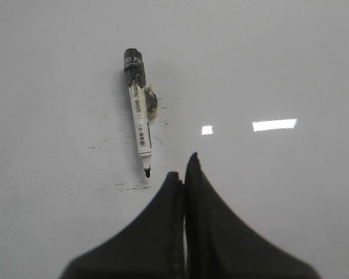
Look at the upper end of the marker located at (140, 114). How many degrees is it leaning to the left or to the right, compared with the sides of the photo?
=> 7° to the left
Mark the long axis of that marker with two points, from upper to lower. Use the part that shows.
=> (131, 48) and (148, 177)
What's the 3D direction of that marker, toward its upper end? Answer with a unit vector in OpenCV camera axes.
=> (-0.13, -0.99, 0.02)
